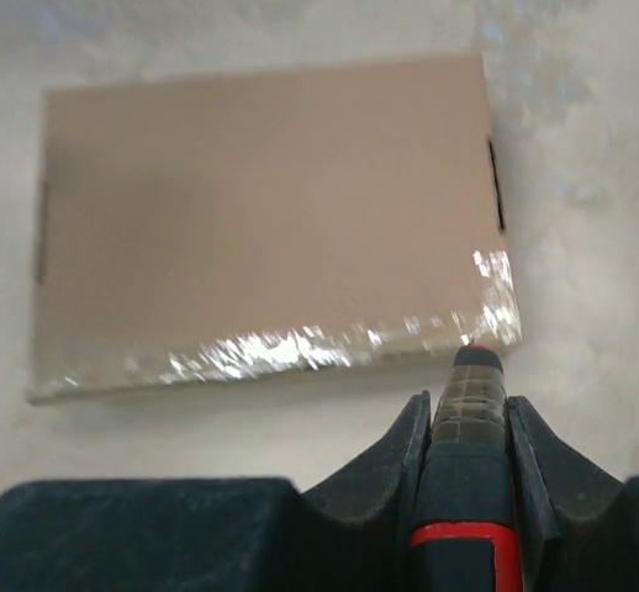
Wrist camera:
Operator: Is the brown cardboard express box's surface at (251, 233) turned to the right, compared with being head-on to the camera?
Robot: Nope
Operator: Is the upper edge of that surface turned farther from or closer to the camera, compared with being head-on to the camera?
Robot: Farther from the camera
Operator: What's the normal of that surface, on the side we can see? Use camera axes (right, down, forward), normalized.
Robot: [-0.25, -0.23, -0.94]
